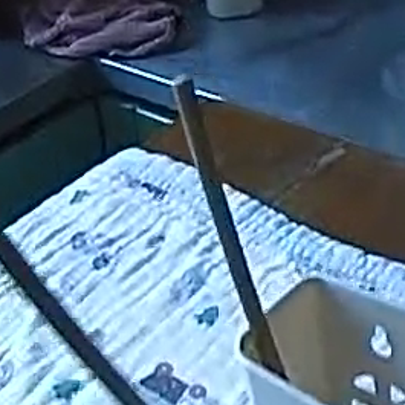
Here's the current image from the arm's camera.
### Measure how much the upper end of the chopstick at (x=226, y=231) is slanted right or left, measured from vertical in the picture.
18° left

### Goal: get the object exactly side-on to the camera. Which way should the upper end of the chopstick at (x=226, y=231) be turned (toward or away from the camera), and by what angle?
turn it 25° away from the camera

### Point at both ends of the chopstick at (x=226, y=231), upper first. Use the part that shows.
(x=180, y=79) and (x=278, y=382)

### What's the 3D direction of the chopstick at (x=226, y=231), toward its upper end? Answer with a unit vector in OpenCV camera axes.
x=-0.29, y=-0.88, z=-0.38

